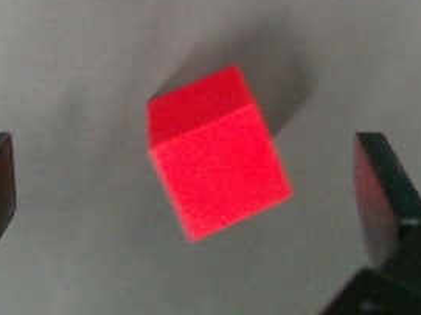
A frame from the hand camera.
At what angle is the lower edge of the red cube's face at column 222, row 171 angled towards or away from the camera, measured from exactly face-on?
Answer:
27 deg away
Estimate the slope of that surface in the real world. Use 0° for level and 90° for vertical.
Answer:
2 deg
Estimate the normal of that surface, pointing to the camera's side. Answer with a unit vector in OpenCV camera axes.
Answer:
[0.10, 0.43, -0.90]
